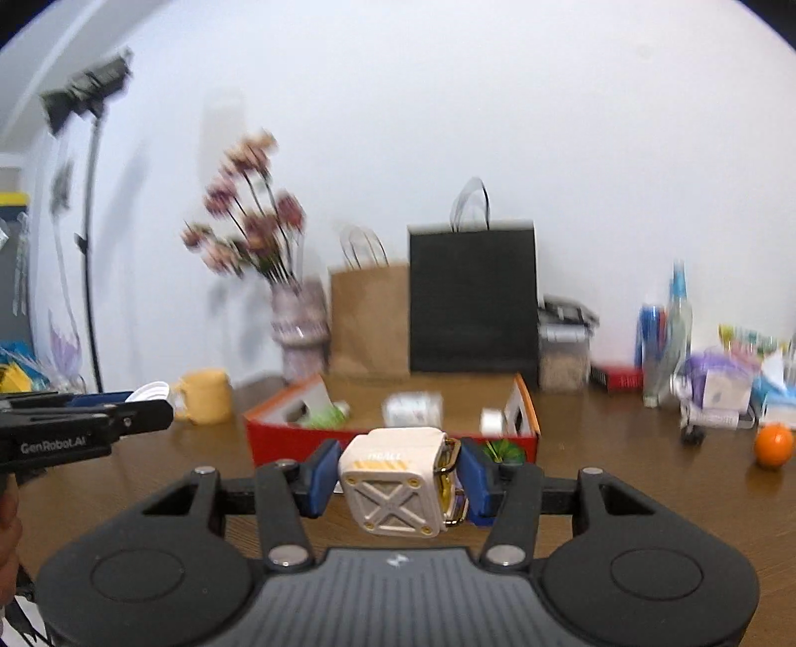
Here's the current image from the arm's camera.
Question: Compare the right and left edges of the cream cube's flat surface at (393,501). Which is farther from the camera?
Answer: left

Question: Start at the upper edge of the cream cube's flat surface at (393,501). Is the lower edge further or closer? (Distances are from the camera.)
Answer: further

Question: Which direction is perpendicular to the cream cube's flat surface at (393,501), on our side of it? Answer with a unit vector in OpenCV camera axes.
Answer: (-0.24, 0.24, -0.94)

